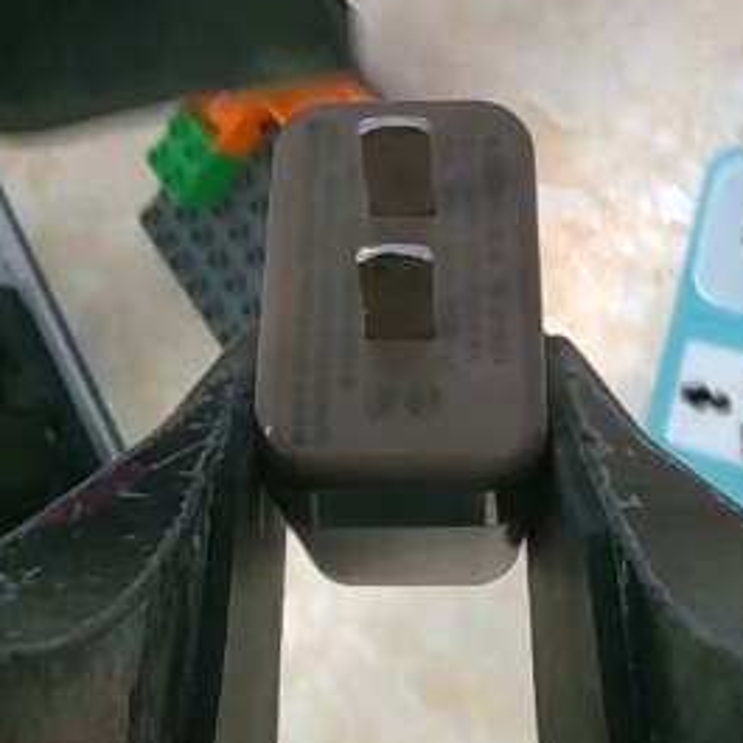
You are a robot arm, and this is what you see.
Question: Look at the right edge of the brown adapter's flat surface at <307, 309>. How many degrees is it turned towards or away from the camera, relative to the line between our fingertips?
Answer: 1° towards

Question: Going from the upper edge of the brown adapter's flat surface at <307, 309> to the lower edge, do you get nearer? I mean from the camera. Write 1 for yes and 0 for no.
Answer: 1

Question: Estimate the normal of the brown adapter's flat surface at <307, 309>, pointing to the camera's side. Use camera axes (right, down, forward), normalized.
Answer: [-0.06, -0.38, -0.92]

